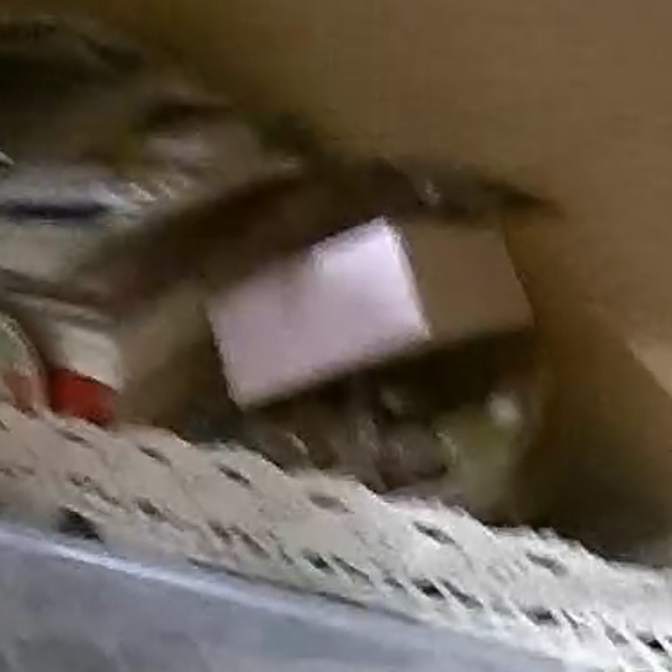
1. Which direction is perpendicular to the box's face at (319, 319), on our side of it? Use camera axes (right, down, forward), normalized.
(-0.54, 0.15, -0.83)
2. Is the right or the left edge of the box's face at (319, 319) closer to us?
right
